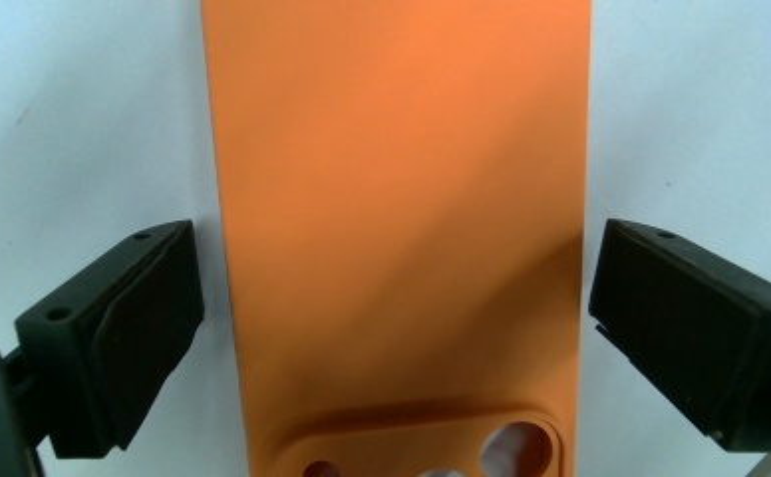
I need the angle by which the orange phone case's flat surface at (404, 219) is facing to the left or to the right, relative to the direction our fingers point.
6 deg to the right.
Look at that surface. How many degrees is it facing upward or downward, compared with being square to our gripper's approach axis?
9 deg upward.
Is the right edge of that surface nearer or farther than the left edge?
Farther.
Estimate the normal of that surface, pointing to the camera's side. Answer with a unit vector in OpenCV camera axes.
[0.14, 0.15, -0.98]
